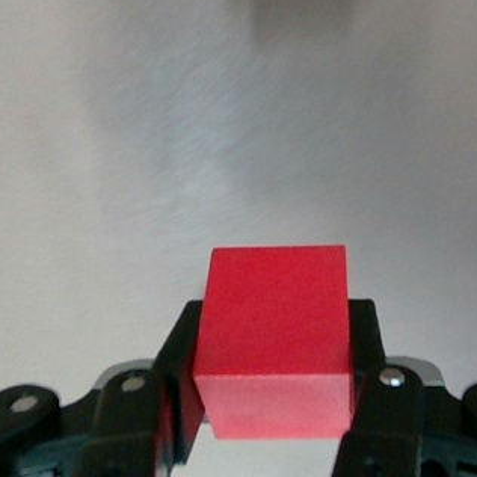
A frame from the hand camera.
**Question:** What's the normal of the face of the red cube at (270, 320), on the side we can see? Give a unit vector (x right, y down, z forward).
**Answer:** [-0.12, -0.68, -0.72]

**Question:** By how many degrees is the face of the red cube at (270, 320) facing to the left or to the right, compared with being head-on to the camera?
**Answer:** 6 deg left.

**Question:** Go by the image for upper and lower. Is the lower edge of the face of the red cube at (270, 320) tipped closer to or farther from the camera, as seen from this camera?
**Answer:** Closer.

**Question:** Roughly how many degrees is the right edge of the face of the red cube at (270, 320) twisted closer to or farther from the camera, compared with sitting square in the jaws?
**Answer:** 2 deg closer.

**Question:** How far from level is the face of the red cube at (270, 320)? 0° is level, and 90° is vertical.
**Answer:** 89 deg.

